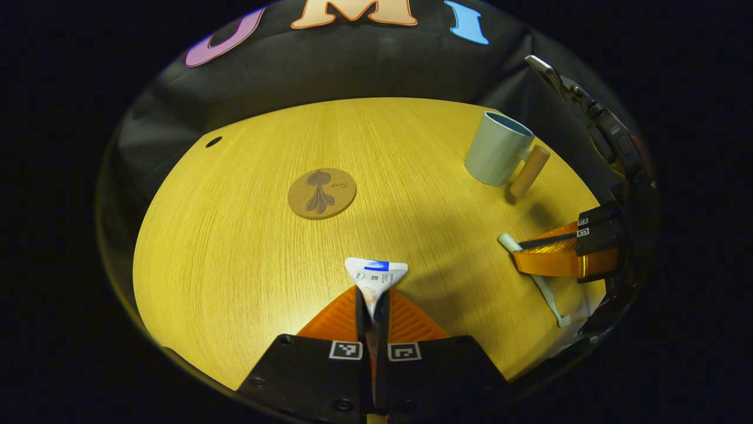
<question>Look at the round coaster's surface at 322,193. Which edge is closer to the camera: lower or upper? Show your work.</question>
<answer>Normal (right, down, forward): (0.01, -0.59, -0.80)
Result: The lower edge</answer>
